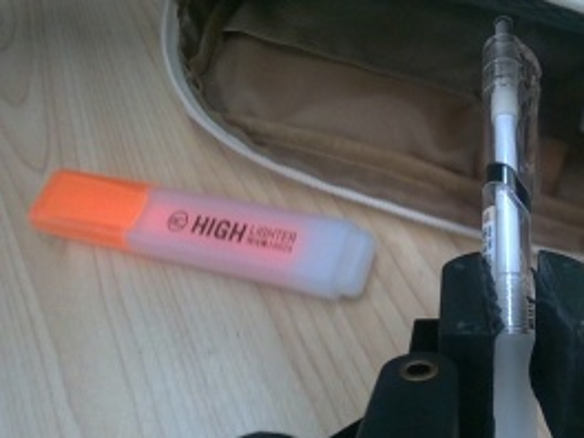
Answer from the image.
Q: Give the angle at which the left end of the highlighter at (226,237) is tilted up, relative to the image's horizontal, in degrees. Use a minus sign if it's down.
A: 12
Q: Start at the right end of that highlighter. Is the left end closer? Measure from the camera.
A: no
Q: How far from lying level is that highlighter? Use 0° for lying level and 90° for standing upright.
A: 1 degree
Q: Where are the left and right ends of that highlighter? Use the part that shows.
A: (34,197) and (370,267)
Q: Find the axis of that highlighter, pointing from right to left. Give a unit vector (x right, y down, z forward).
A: (-0.84, -0.16, 0.51)
